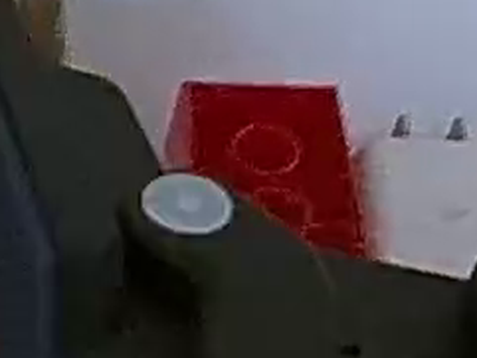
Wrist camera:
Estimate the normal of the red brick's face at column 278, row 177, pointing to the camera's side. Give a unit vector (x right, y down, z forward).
(0.18, -0.64, -0.74)
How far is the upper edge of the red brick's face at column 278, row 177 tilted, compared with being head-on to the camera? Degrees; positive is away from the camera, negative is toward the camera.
41
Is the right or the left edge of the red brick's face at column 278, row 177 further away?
Right
